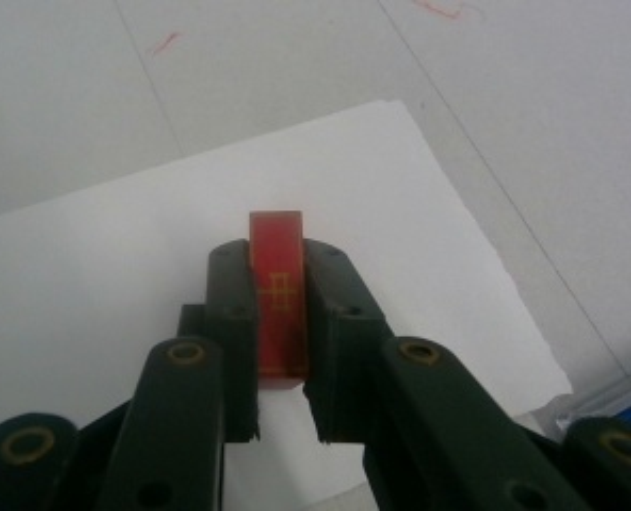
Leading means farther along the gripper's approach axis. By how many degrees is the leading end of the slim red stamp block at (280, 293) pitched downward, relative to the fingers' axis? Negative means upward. -49
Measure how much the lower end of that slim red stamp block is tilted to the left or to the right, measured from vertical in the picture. To the right by 3°.
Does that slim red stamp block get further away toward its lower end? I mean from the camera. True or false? False.
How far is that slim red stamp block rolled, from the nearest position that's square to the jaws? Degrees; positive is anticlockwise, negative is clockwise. 1
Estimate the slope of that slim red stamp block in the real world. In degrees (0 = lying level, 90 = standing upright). 4°.
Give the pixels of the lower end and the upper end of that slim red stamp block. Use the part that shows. (285, 378) and (275, 210)
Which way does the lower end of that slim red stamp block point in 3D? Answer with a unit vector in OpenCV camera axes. [0.08, 0.92, -0.39]
